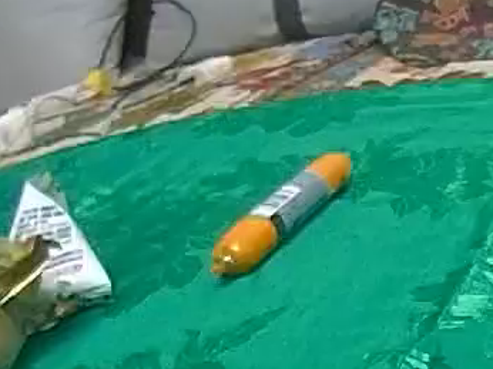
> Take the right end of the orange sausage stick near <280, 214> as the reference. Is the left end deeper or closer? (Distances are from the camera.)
closer
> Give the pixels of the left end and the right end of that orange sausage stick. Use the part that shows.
<215, 273> and <348, 157>
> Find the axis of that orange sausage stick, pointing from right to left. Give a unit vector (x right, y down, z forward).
(-0.51, 0.41, -0.76)
